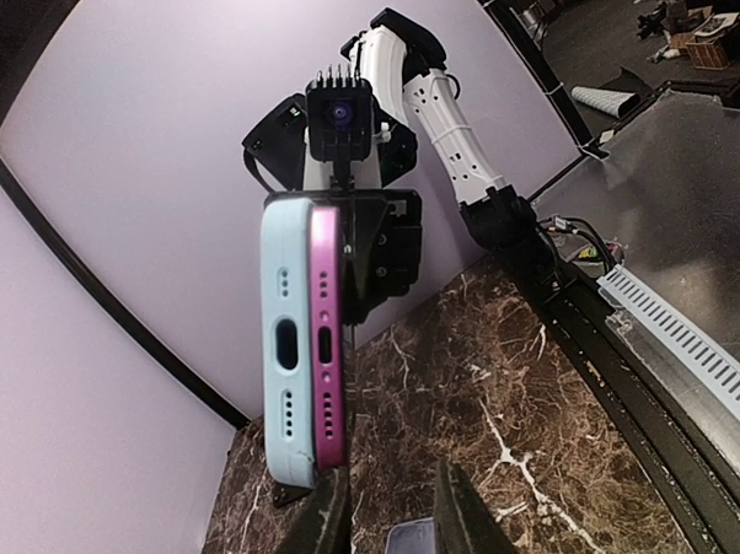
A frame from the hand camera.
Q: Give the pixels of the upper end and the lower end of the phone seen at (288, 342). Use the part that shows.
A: (287, 197) and (296, 487)
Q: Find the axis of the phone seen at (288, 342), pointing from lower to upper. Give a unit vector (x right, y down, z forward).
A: x=-0.04, y=-0.99, z=0.16
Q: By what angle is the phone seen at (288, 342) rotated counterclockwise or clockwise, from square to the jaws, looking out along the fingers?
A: CCW by 2°
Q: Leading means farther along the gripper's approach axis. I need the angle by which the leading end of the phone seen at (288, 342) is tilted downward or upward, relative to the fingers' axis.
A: up by 55°
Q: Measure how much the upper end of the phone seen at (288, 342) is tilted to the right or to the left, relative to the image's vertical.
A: left by 2°
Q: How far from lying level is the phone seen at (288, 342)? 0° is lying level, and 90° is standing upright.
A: 41°
